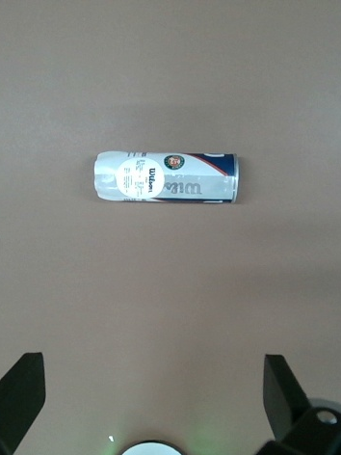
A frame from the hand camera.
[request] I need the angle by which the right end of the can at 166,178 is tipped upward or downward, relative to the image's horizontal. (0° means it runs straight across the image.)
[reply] 1° downward
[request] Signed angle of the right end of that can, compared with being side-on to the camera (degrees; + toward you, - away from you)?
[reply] 0
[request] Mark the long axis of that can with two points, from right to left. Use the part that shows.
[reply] 238,179 and 94,177
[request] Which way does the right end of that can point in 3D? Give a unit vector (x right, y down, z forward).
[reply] x=1.00, y=0.01, z=0.01
